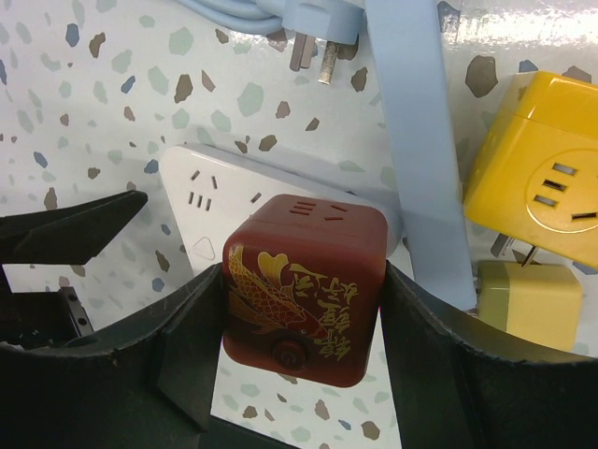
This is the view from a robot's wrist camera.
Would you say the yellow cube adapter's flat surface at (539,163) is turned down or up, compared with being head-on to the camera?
Down.
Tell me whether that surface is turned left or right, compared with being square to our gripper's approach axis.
Left.
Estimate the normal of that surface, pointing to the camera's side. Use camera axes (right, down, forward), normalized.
[-0.38, 0.34, -0.86]
